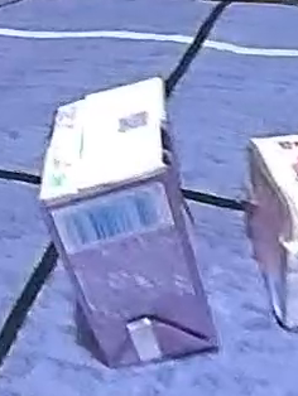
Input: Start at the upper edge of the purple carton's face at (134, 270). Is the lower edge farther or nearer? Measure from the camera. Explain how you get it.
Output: Normal (right, down, forward): x=0.09, y=0.59, z=-0.80
Result: farther
